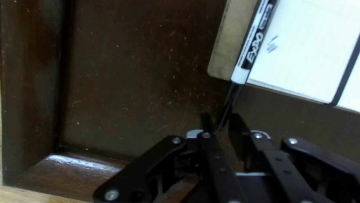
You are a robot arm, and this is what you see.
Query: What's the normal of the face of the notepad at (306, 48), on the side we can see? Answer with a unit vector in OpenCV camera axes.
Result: (0.00, 0.32, -0.95)
